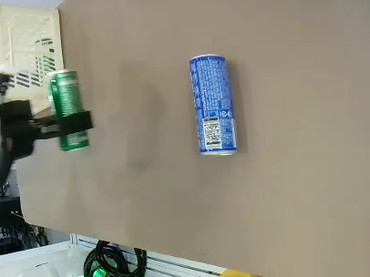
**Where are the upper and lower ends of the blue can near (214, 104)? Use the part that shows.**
(207, 54) and (219, 155)

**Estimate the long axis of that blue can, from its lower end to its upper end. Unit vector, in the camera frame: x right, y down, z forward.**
(-0.08, -0.99, 0.07)

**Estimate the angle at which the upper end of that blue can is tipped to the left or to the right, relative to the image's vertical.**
left by 7 deg

